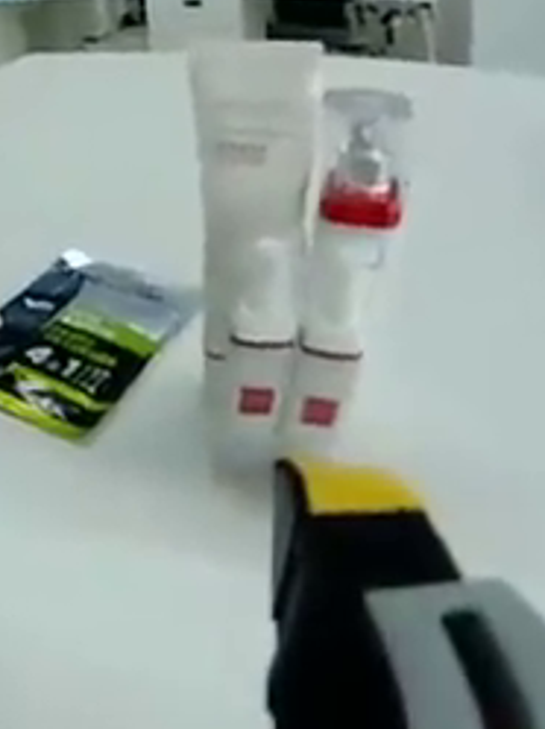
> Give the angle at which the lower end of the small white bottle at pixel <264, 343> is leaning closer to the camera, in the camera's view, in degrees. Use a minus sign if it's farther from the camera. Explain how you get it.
Ends: lower <250, 447>; upper <271, 238>
Axis, upper to lower (right, down, forward): (-0.08, 0.85, 0.52)
Result: -30
